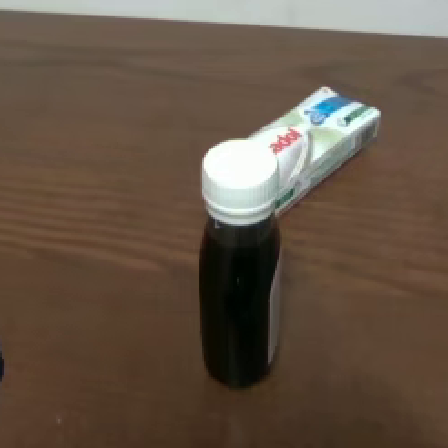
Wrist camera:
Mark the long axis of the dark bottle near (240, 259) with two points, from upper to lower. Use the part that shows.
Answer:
(240, 141) and (239, 387)
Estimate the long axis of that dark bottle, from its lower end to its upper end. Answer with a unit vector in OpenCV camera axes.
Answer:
[-0.01, -0.84, -0.54]
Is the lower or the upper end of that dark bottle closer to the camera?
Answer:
Upper.
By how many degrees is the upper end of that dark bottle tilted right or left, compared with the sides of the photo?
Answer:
0°.
